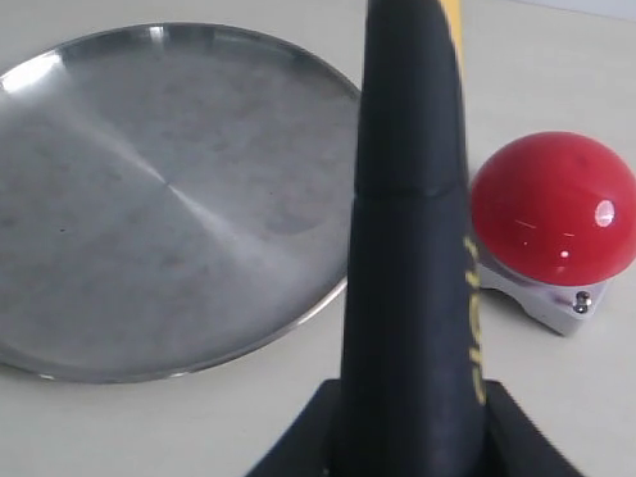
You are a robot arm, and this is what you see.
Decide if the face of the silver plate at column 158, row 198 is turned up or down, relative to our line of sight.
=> up
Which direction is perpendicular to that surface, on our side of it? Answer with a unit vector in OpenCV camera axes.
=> (-0.03, -0.59, -0.80)
